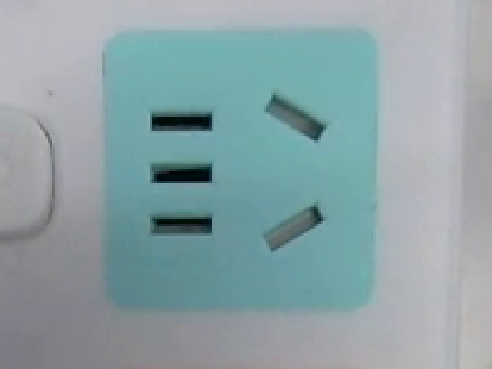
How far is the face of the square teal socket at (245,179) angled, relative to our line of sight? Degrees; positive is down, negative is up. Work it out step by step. Normal (right, down, forward): x=0.00, y=-0.25, z=-0.97
Result: -15
